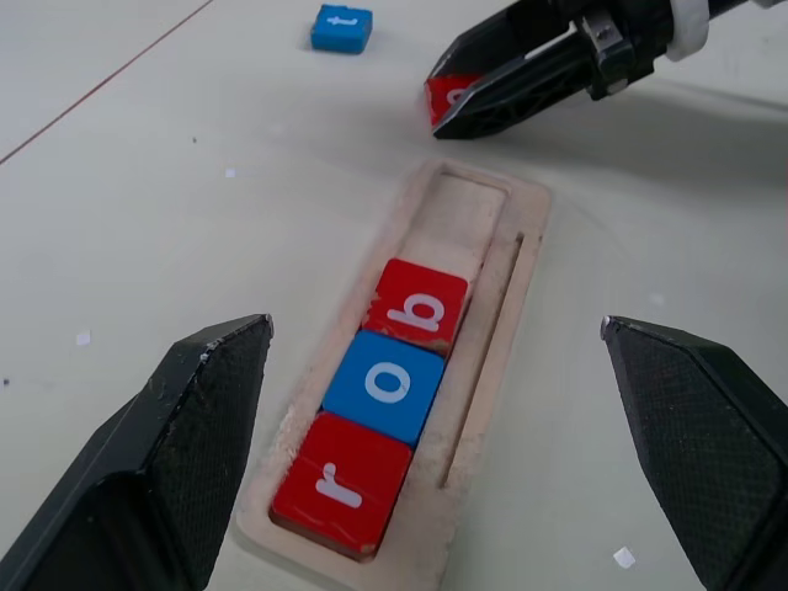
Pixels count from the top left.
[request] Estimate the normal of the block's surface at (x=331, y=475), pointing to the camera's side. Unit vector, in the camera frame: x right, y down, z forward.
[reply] x=-0.02, y=-0.51, z=-0.86
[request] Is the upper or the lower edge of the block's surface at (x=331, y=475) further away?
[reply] Upper.
